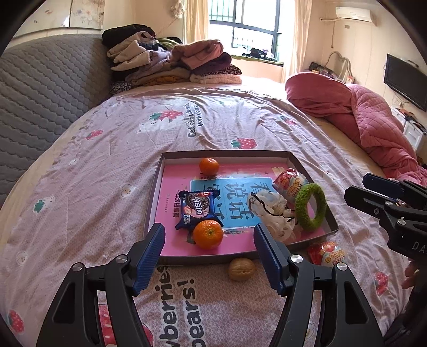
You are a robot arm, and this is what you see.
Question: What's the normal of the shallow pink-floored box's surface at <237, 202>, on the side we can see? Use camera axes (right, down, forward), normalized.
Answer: x=0.04, y=-0.76, z=-0.65

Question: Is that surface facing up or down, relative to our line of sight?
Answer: up

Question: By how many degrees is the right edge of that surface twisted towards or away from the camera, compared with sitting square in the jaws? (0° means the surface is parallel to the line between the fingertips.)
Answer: away by 1 degree

